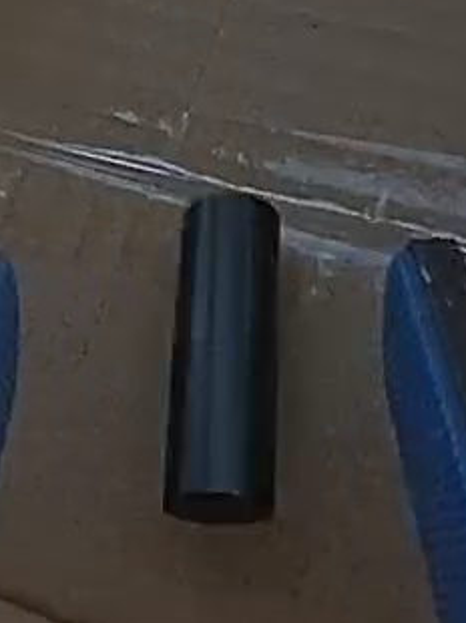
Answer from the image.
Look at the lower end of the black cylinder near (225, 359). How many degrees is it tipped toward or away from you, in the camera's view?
Toward me by 23 degrees.
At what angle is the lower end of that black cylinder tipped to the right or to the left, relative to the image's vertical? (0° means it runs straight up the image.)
To the left by 2 degrees.
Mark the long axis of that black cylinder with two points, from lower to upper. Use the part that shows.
(220, 524) and (230, 194)
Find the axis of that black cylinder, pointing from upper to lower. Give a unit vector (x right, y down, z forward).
(-0.02, 0.91, -0.41)
